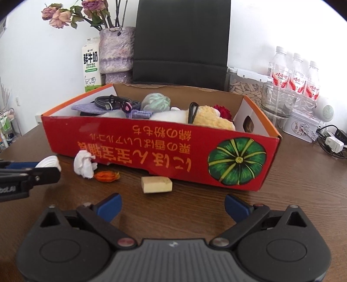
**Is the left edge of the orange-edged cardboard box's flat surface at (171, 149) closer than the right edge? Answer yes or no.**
no

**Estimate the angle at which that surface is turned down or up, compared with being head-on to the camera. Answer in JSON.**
{"direction": "down", "degrees": 34}

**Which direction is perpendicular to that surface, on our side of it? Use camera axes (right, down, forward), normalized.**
x=-0.23, y=0.49, z=-0.84

